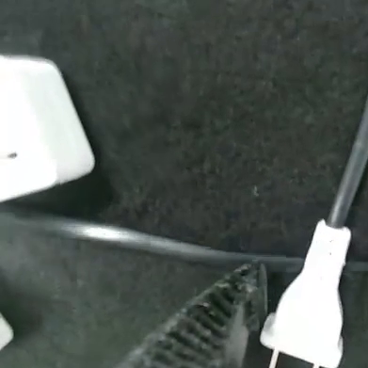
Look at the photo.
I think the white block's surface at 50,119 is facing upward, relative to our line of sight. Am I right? Yes
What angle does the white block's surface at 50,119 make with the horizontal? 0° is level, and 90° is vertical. 84 degrees
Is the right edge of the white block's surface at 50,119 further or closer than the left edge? Further
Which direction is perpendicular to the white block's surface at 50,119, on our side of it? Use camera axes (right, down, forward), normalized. [0.85, -0.21, -0.48]
